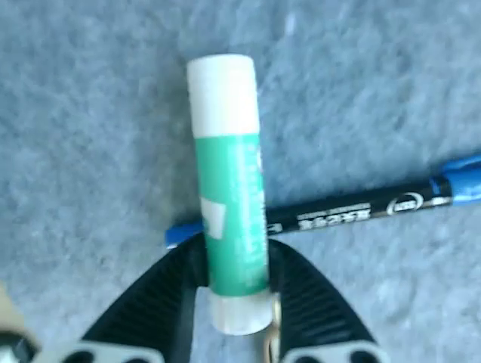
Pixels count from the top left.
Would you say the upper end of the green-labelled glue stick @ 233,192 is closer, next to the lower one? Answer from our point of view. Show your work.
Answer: Ends: upper 221,54; lower 244,334
Axis, lower to upper (right, down, forward): [-0.08, -0.98, -0.20]
Result: Yes.
